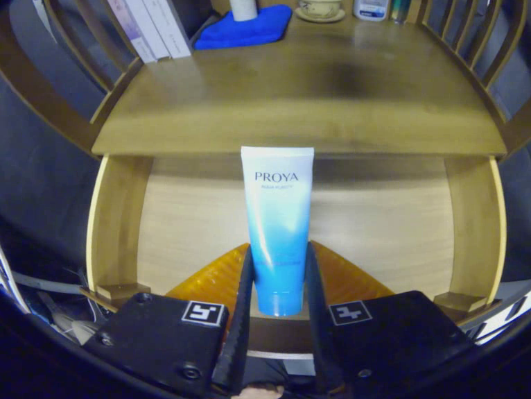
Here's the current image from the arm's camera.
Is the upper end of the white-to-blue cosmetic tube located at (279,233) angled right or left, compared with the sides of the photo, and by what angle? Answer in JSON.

{"direction": "none", "degrees": 0}

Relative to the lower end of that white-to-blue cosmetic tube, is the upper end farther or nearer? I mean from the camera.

Nearer.

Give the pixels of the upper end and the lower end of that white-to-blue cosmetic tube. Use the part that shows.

(280,146) and (279,316)

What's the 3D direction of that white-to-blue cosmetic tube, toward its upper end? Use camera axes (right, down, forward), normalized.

(0.00, -0.97, -0.24)

